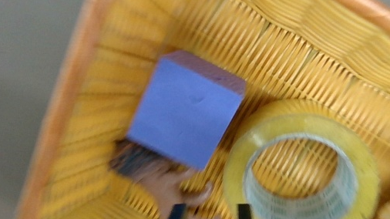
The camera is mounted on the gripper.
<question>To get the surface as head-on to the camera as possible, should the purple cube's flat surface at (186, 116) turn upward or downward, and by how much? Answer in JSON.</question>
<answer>{"turn": "up", "degrees": 16}</answer>
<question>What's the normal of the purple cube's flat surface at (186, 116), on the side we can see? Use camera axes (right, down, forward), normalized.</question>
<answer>[-0.17, 0.25, -0.95]</answer>
